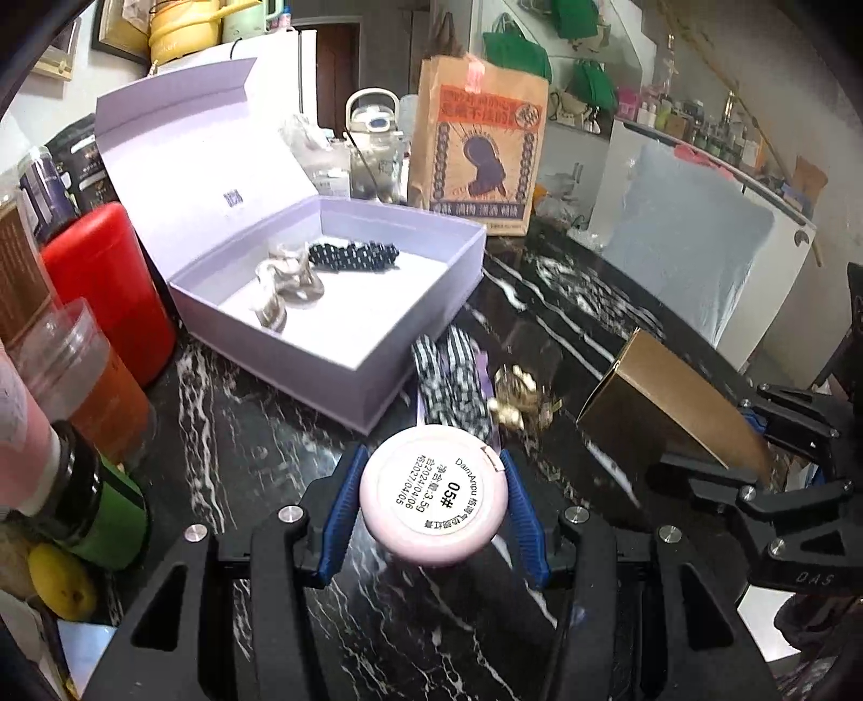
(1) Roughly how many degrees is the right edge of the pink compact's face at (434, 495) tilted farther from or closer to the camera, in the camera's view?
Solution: farther by 1 degree
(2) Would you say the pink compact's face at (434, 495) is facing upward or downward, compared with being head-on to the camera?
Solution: up
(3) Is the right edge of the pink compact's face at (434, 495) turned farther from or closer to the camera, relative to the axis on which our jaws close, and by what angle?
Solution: 0 degrees
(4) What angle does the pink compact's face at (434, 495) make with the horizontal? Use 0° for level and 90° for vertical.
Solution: 7 degrees
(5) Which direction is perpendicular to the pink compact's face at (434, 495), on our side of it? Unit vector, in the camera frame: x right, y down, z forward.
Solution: x=0.01, y=-0.63, z=-0.77
